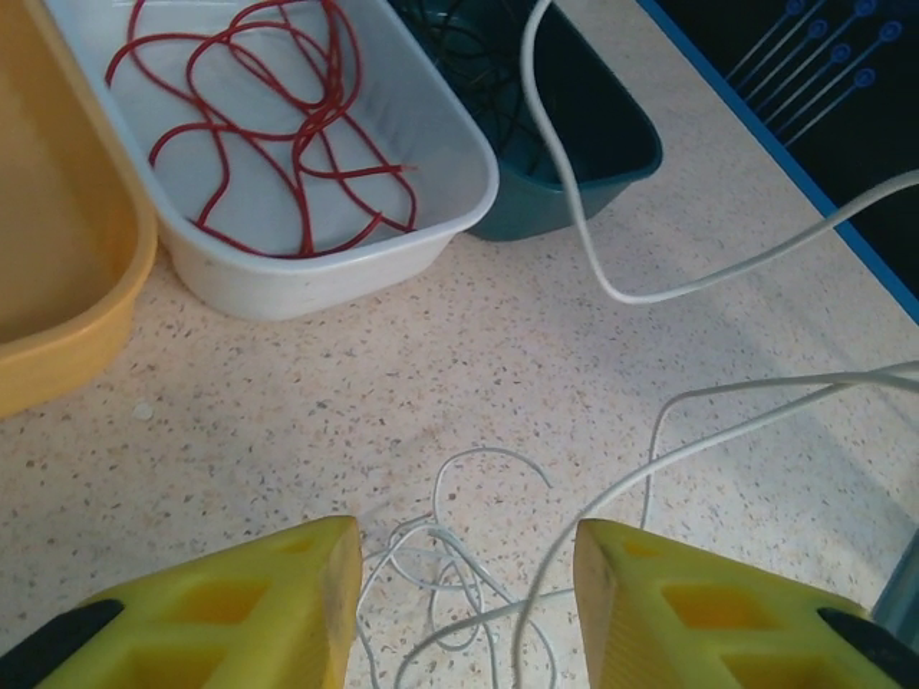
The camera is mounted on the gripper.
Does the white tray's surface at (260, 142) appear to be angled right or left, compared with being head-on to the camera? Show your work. Normal (right, down, forward): (0.38, -0.45, -0.81)
Result: right
